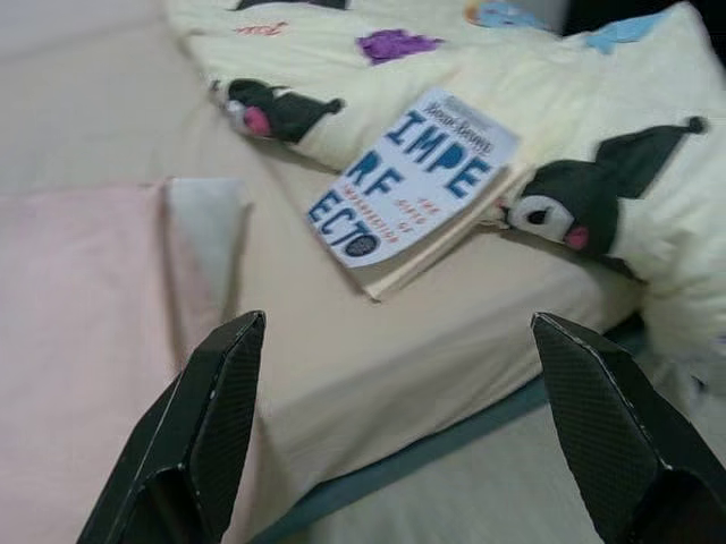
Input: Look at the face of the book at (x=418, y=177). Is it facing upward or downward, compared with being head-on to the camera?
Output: Up.
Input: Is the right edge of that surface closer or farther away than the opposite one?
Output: Closer.
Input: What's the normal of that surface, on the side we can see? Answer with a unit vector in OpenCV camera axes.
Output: (-0.49, -0.42, -0.76)
